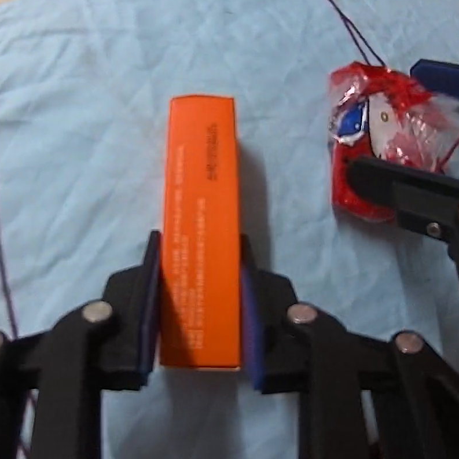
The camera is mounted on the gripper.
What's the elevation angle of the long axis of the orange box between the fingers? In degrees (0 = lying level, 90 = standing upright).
1°

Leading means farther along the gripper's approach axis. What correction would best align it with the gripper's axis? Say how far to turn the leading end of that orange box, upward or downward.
Turn it 50° down

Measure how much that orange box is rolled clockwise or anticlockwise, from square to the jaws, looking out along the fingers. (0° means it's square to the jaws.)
1° clockwise

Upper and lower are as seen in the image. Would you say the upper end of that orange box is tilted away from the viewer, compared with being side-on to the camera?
Yes

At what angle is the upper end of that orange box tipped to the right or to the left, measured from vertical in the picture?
1° right

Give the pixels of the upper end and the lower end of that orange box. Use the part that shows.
(202, 95) and (200, 369)

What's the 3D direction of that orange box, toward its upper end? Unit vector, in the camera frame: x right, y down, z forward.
(-0.02, -0.97, 0.25)

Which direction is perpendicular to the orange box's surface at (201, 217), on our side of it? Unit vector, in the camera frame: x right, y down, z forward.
(0.06, -0.25, -0.97)

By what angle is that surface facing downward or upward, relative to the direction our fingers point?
41° up

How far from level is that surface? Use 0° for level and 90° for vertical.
4°

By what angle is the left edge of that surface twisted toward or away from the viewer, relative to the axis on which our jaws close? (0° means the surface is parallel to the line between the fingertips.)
2° away

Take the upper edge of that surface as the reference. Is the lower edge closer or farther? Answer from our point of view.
Closer

